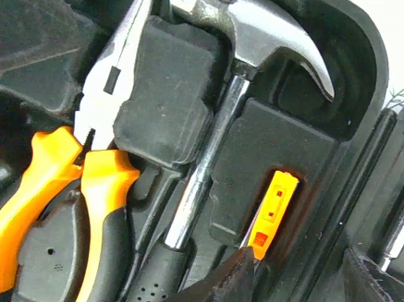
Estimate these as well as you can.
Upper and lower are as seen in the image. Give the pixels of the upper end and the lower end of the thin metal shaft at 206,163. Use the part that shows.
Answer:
241,76 and 173,248
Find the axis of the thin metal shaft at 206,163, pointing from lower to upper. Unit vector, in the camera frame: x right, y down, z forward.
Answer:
(0.36, -0.92, -0.17)
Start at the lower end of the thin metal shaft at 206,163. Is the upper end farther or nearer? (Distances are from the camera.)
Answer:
nearer
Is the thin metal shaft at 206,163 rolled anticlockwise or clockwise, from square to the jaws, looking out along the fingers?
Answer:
clockwise
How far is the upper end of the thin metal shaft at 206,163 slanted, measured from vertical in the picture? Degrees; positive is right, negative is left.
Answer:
22
